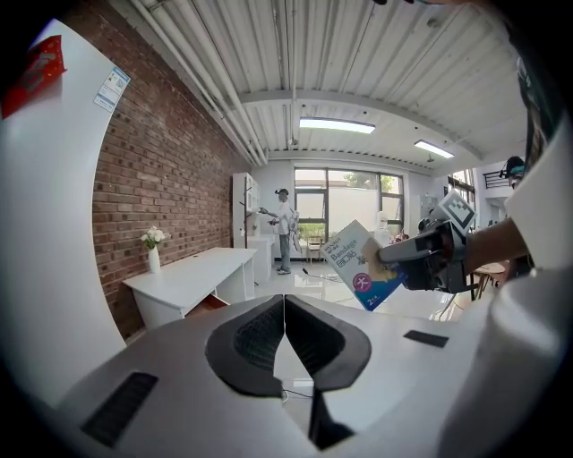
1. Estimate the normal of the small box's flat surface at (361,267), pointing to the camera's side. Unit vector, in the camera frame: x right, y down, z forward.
[-0.29, -0.32, -0.90]
